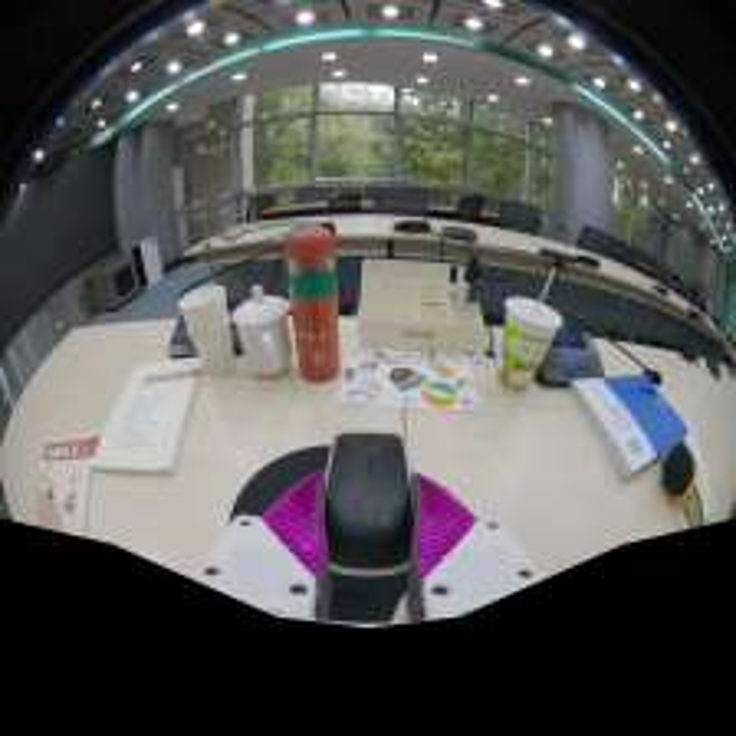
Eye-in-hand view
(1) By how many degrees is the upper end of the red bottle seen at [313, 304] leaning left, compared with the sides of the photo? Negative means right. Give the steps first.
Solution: Ends: upper [309, 227]; lower [320, 380]
Result: 4
